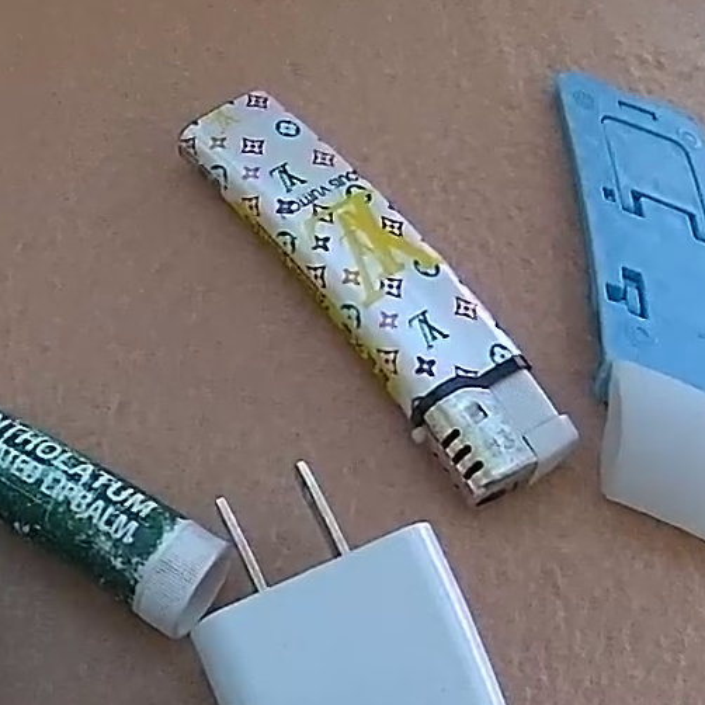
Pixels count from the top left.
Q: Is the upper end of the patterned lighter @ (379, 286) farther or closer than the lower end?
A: farther
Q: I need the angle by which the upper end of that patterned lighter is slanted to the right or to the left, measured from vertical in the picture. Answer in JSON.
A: {"direction": "left", "degrees": 37}
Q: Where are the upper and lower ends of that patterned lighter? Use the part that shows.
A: (213, 99) and (515, 495)
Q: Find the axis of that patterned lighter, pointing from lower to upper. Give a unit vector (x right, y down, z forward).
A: [-0.52, -0.75, 0.40]
